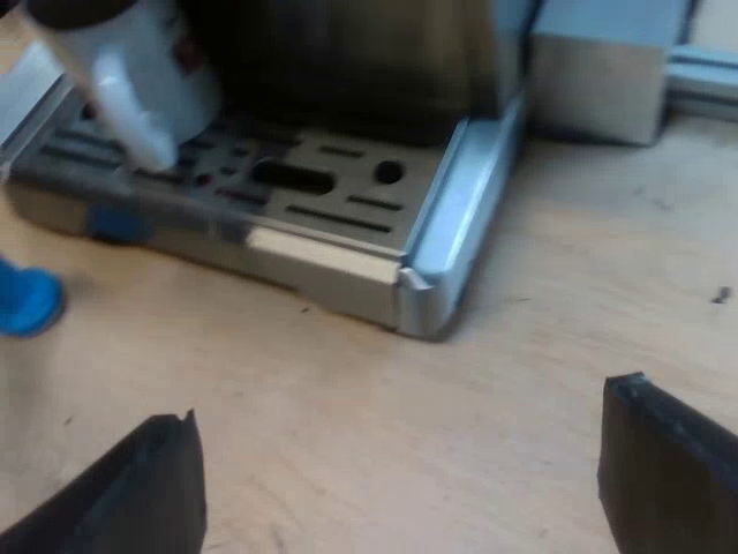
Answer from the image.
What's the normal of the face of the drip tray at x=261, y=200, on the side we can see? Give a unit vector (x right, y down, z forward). (-0.18, -0.53, -0.83)
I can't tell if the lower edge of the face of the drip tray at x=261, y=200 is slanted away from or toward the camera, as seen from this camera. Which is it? Toward
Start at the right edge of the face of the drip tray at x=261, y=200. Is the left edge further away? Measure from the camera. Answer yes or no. Yes
